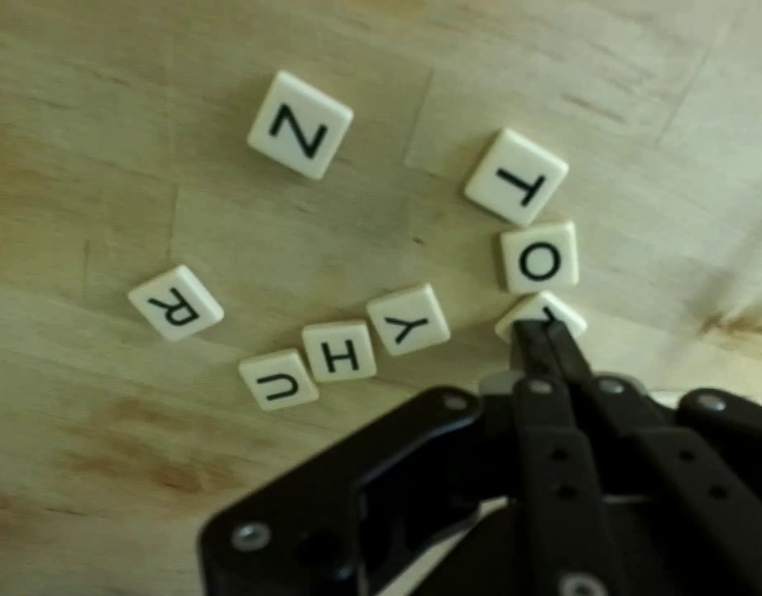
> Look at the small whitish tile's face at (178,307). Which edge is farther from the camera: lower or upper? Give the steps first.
Normal (right, down, forward): (-0.06, 0.51, -0.86)
Result: Lower
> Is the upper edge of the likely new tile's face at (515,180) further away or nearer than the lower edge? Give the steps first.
Normal (right, down, forward): (-0.12, 0.50, -0.86)
Result: Nearer
